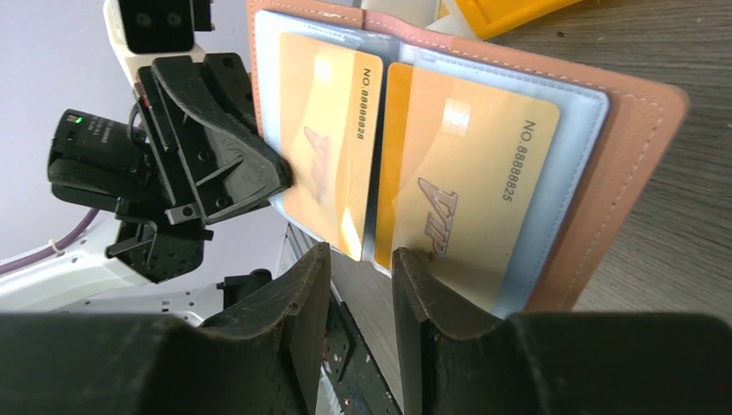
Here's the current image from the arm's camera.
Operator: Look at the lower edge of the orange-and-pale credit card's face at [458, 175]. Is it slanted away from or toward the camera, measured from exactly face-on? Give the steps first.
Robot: Normal (right, down, forward): x=-0.65, y=0.34, z=-0.68
Result: Away from the camera.
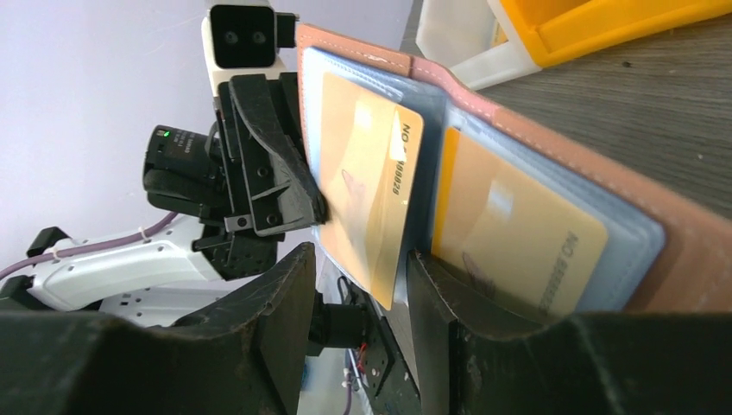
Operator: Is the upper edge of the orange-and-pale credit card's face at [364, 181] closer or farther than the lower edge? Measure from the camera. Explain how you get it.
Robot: Normal (right, down, forward): x=-0.79, y=0.29, z=-0.54
Result: Closer.
